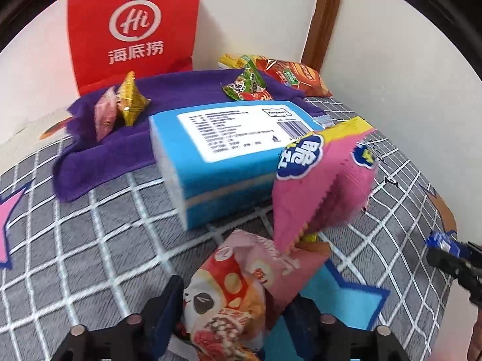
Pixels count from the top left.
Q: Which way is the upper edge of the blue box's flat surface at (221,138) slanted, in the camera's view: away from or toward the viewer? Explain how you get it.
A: Normal (right, down, forward): x=0.19, y=-0.65, z=-0.74
Result: Away.
